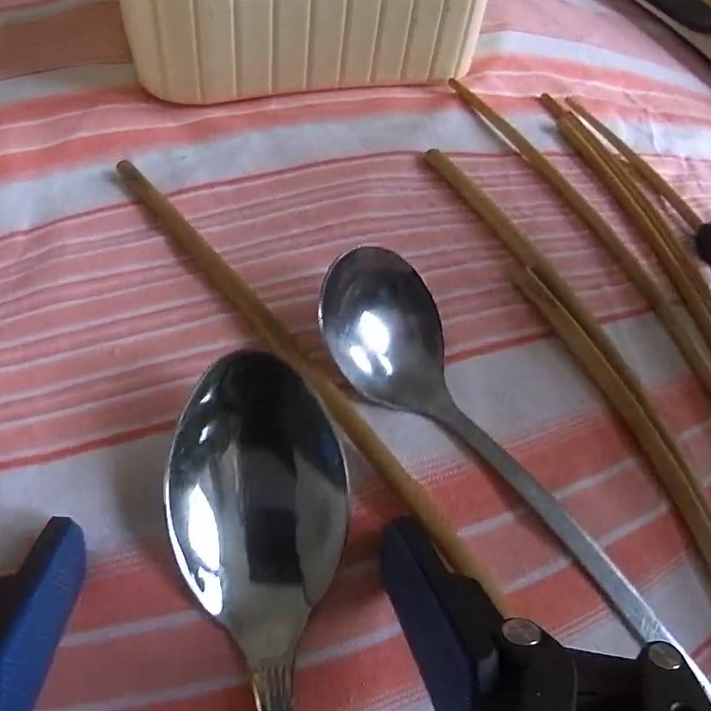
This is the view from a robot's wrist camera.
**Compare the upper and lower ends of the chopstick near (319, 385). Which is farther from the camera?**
The upper end

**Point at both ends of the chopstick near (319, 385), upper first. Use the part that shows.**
(117, 164) and (507, 614)

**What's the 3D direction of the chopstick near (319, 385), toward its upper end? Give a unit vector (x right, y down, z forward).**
(-0.65, -0.71, 0.26)

